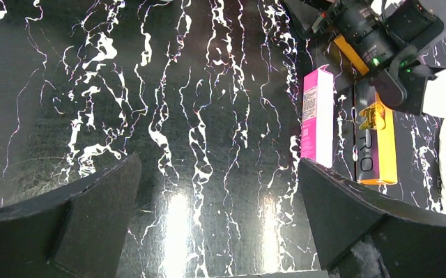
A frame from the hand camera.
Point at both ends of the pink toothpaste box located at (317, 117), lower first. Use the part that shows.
(316, 166) and (319, 67)

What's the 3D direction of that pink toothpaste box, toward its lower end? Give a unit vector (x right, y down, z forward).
x=-0.13, y=0.96, z=-0.25

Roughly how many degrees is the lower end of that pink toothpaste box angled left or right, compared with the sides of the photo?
2° left

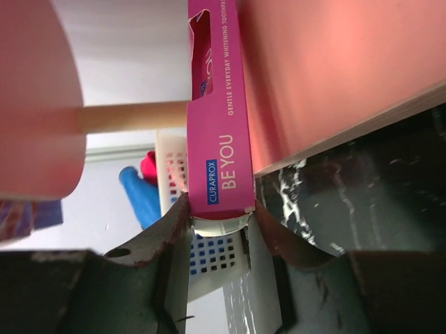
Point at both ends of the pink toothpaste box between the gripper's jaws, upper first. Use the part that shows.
(216, 0) and (220, 235)

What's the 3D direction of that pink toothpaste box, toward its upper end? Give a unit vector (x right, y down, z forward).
x=-0.02, y=-0.93, z=0.37

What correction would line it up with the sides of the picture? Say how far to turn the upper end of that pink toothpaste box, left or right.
turn it 1° right

